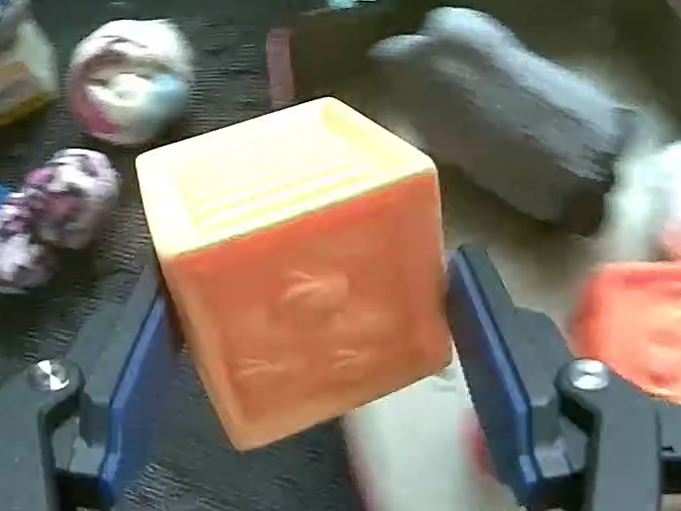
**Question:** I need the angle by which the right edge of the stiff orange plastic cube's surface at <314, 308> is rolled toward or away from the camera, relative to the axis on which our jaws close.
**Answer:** 16 degrees away

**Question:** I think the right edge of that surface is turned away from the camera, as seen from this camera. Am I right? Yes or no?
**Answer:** Yes

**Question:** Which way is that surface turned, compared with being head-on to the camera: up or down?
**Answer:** Down

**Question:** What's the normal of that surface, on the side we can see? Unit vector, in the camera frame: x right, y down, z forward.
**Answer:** [0.31, 0.39, -0.87]

